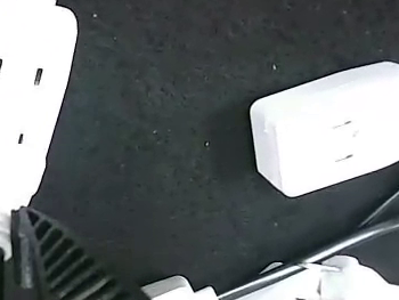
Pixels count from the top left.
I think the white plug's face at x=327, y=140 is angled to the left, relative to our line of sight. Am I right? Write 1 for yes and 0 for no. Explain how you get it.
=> Normal (right, down, forward): (0.36, 0.40, -0.84)
Result: 0
